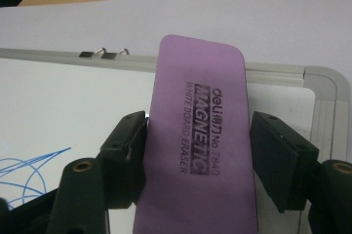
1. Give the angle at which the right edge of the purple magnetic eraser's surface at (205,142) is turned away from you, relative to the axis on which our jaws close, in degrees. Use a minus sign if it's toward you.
4
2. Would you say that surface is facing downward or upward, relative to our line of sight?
Up
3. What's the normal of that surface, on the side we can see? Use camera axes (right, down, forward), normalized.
x=0.07, y=-0.36, z=-0.93
